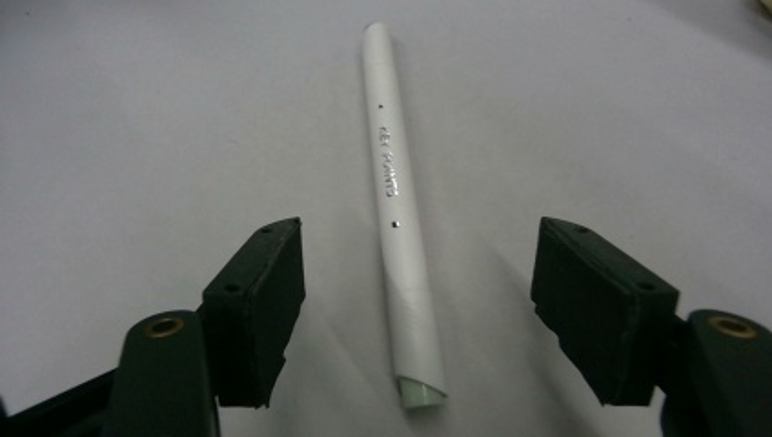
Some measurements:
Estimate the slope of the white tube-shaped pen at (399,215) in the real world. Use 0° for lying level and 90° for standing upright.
0 deg
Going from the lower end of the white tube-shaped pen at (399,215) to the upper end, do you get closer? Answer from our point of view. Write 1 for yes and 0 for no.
0
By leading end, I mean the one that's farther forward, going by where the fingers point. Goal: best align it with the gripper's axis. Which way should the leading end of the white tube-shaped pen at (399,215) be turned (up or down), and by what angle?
turn it down by 42 deg
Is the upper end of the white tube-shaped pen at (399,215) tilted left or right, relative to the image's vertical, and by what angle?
left by 7 deg
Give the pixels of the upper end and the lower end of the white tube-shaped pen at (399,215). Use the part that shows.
(374,22) and (423,406)
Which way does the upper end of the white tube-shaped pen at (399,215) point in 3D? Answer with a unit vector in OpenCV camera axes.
(-0.09, -0.86, 0.50)
